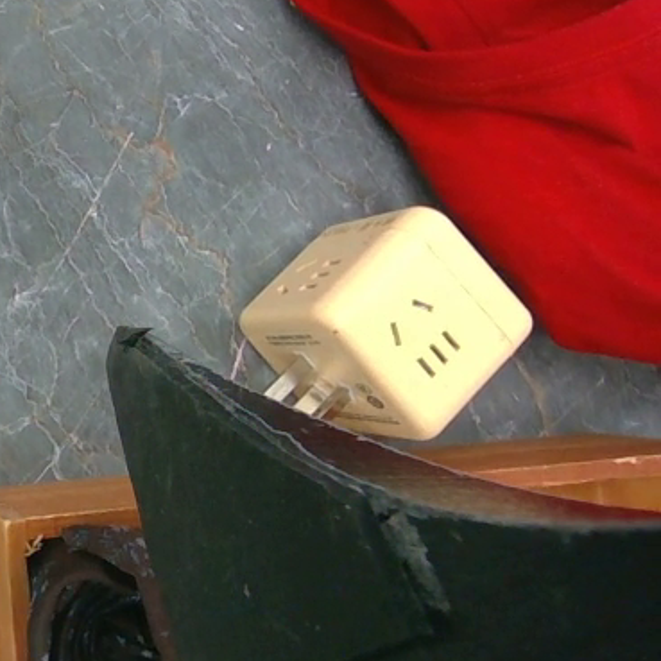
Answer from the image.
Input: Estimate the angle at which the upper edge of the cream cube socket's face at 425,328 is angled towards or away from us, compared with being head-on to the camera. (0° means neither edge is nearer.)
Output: 4° away from us
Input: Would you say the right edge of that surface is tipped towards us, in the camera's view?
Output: No
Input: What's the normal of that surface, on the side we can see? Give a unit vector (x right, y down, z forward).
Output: (0.57, -0.05, -0.82)
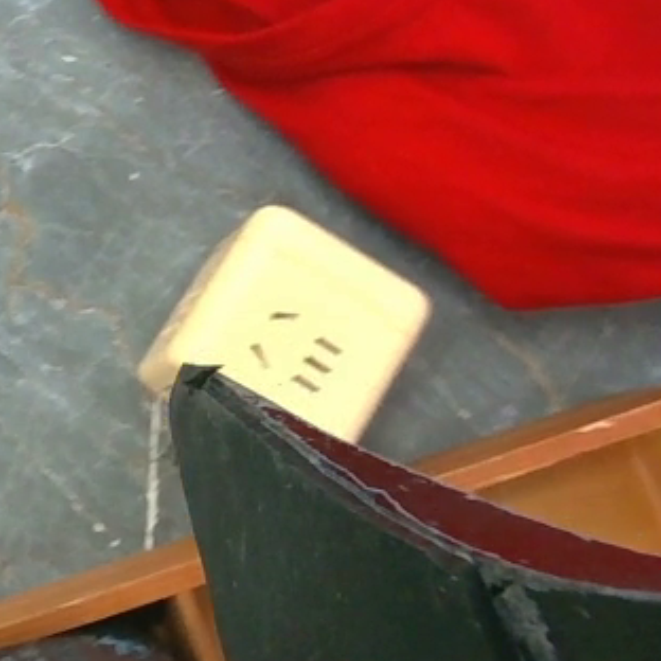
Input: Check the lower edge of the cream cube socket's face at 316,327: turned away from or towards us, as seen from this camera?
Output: Towards us
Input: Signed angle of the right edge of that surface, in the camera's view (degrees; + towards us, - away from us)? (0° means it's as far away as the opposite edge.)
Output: -21
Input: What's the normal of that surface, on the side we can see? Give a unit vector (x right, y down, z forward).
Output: (0.36, -0.19, -0.91)
